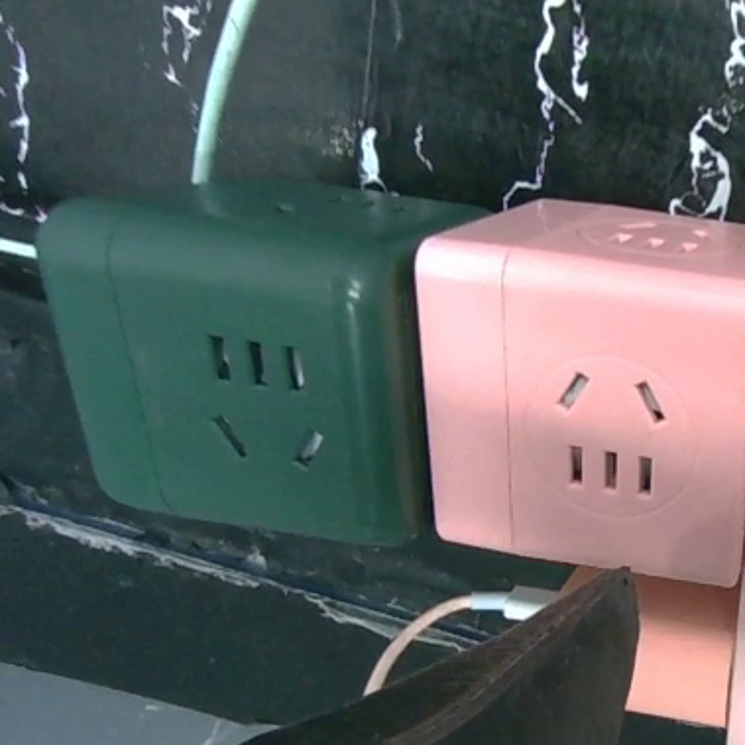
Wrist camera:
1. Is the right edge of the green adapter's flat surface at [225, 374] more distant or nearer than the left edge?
nearer
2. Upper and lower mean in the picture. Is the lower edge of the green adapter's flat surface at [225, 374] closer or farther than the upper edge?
farther
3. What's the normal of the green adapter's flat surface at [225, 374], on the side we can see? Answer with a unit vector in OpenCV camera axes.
[-0.47, 0.28, -0.83]
